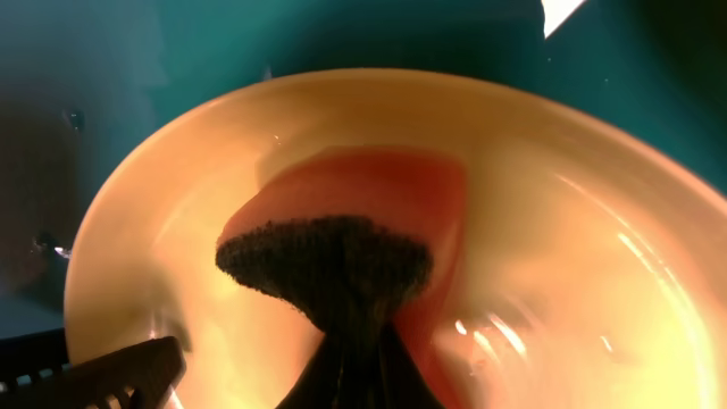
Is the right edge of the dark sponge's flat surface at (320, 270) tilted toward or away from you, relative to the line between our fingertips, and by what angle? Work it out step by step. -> Normal (right, down, forward): (-0.23, 0.02, -0.97)
Line between the fingertips: (1.00, 0.01, 0.00)
Result: Toward by 13°.
